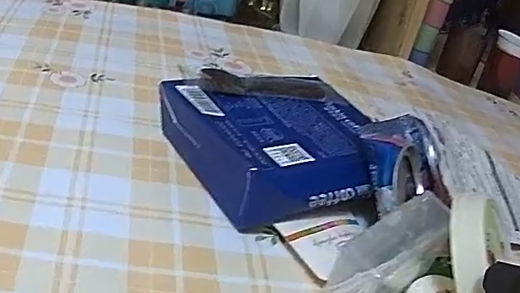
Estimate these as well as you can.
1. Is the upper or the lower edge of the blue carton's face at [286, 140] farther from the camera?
the upper edge
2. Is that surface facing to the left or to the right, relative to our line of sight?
to the right
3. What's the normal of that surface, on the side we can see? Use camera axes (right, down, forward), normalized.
x=0.30, y=-0.81, z=-0.51
